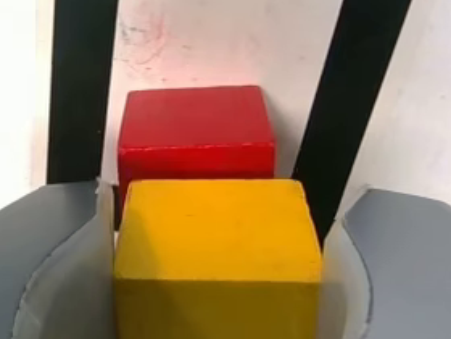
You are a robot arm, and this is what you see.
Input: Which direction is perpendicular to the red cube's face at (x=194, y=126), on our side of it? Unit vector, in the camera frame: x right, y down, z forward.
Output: x=0.00, y=-0.87, z=-0.49
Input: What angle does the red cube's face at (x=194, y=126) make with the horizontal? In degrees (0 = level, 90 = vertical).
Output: 88 degrees
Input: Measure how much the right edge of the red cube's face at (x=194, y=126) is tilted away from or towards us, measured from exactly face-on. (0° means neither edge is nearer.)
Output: 4 degrees towards
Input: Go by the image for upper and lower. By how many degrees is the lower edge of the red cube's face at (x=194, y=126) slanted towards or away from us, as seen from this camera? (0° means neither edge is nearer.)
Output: 65 degrees towards
